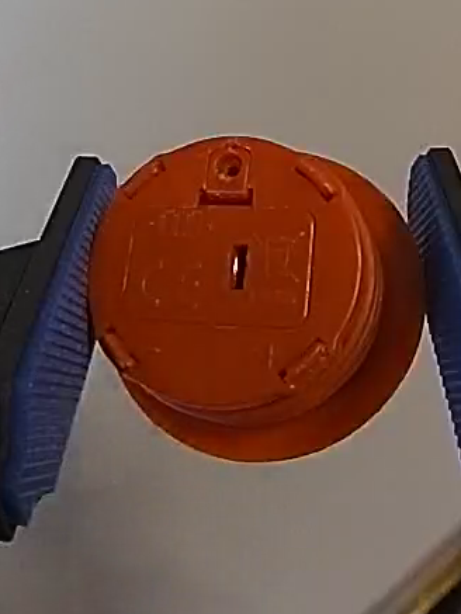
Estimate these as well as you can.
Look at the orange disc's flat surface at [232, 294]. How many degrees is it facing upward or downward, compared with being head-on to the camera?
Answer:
up by 12 deg
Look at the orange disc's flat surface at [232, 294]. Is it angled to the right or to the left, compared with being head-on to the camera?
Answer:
left
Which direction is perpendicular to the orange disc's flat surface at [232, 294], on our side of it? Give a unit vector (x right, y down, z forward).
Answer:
(-0.22, -0.19, -0.96)
